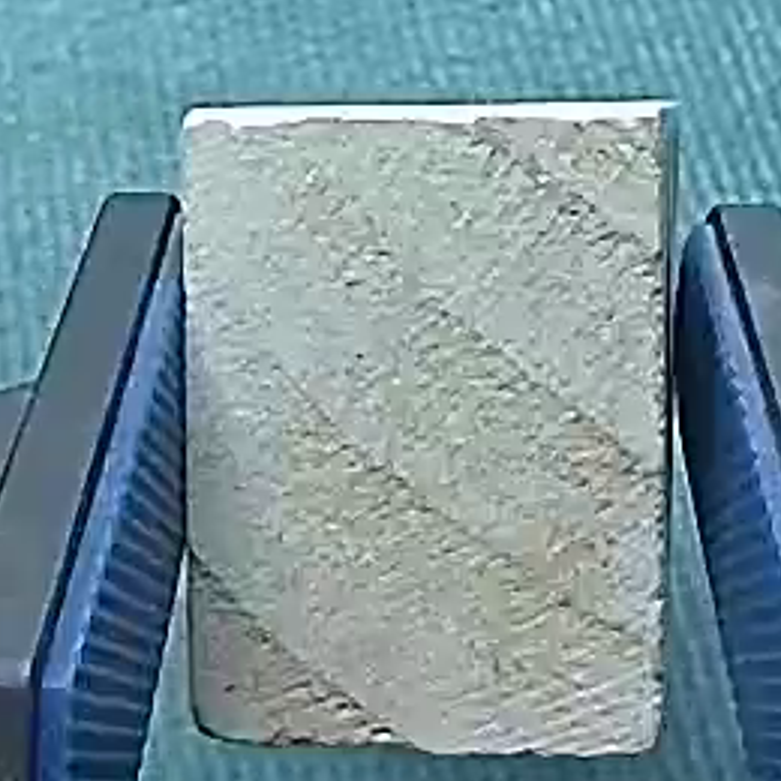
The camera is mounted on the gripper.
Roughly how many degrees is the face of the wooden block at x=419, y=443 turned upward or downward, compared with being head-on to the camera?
4° downward.
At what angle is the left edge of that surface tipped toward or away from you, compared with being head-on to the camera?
9° away from me.
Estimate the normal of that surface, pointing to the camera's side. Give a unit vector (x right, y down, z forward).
[-0.17, 0.03, -0.99]
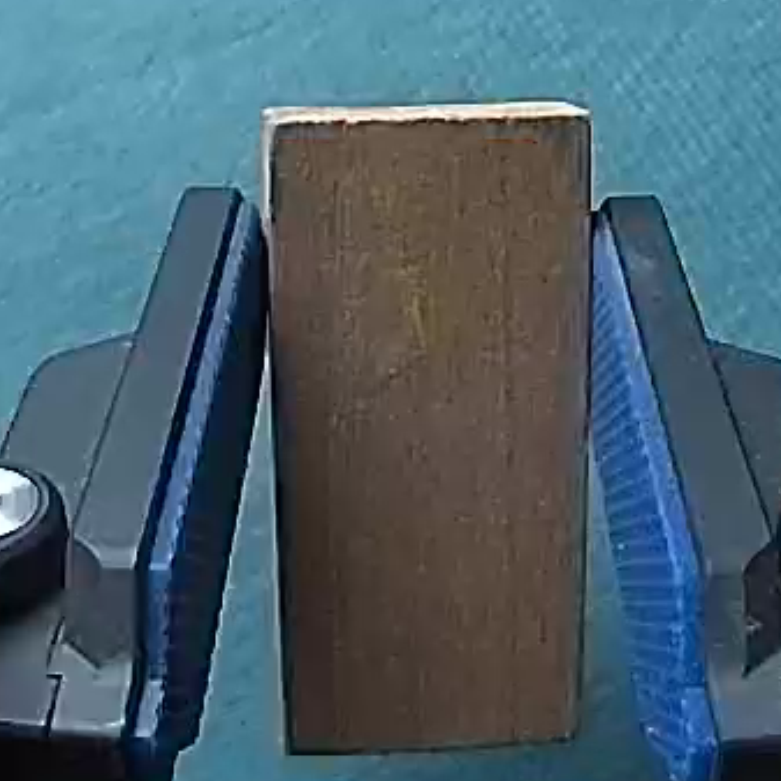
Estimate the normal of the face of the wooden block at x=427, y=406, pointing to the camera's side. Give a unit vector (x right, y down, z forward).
[0.00, 0.08, -1.00]
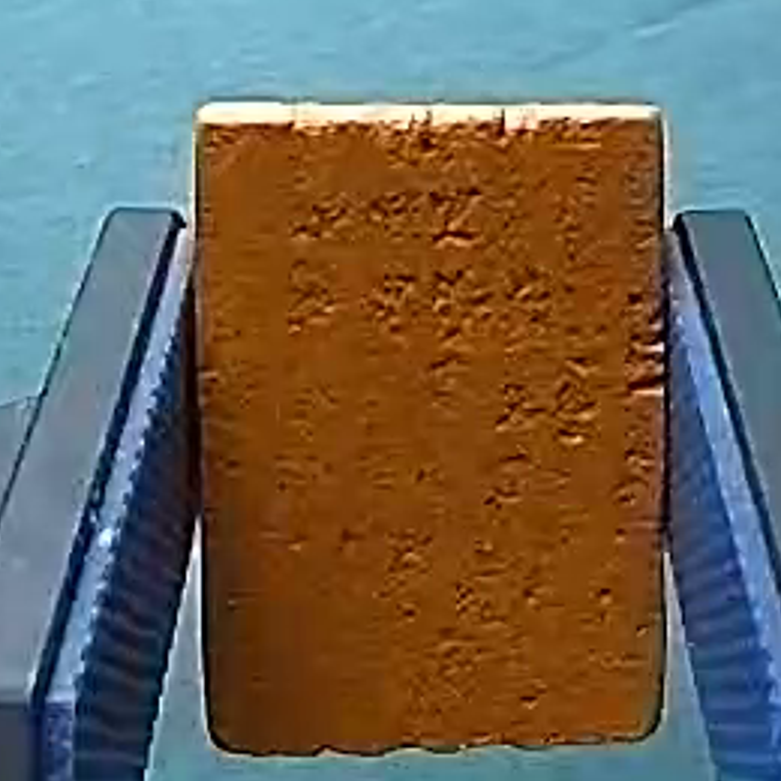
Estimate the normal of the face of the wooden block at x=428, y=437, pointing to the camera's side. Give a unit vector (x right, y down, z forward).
[0.00, 0.20, -0.98]
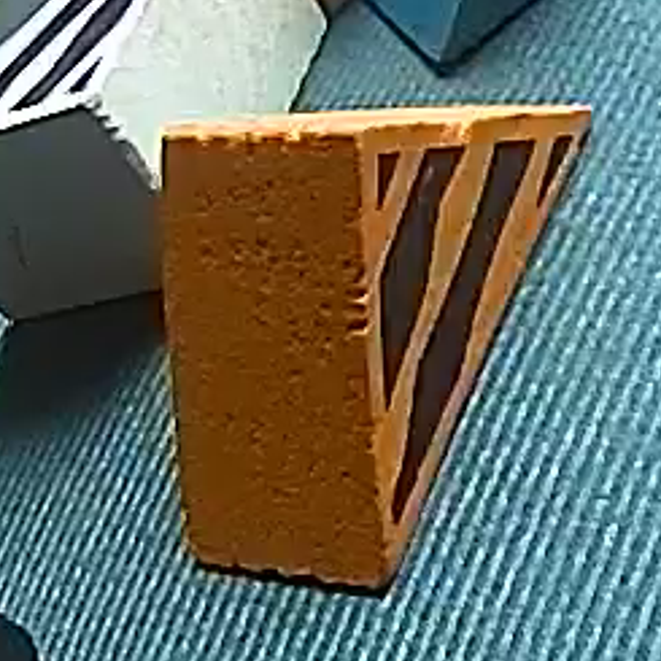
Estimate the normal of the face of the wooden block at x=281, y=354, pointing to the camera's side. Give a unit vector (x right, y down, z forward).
[-0.66, 0.14, -0.74]
